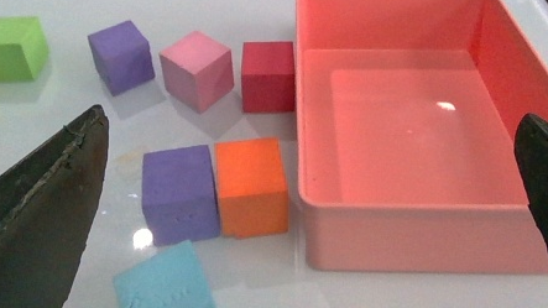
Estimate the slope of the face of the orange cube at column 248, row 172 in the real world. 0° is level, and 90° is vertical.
2 degrees
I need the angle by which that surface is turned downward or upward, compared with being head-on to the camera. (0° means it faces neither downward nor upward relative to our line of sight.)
up by 37 degrees
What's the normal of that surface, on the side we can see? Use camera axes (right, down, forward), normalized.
(-0.03, -0.63, -0.77)
